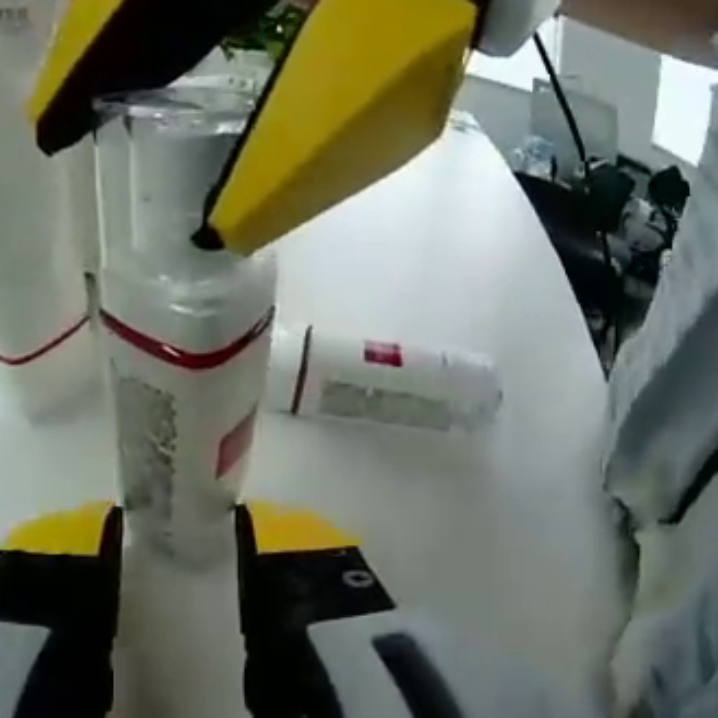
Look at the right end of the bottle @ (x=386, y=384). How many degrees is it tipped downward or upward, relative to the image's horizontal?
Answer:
down by 8 degrees
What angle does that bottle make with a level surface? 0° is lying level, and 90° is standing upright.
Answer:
1 degree
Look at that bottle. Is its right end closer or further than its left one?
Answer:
further
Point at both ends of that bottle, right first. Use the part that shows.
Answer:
(x=501, y=398) and (x=268, y=366)
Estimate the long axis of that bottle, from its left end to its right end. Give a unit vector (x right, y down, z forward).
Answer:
x=0.98, y=0.15, z=0.16
